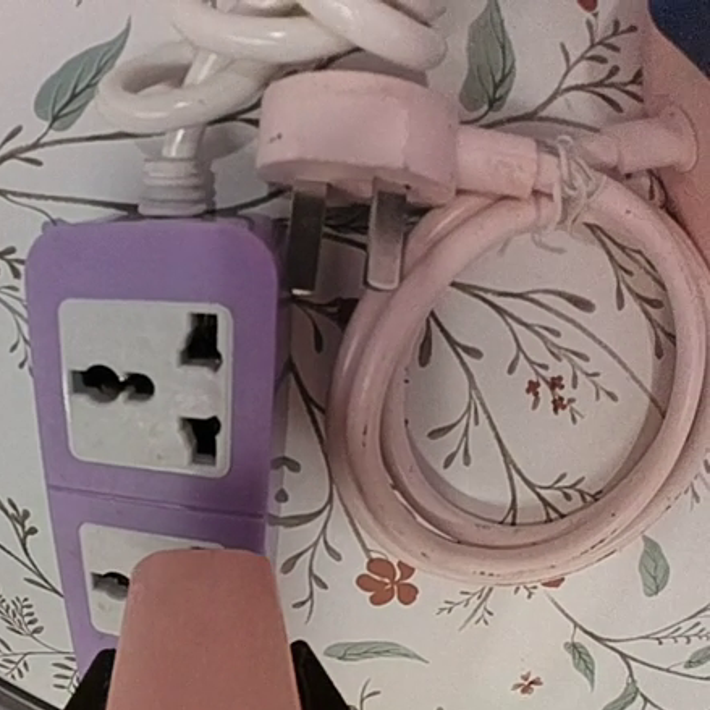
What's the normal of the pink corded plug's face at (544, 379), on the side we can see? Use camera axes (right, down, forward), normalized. (0.02, 0.27, -0.96)
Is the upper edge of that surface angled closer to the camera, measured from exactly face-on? Yes.
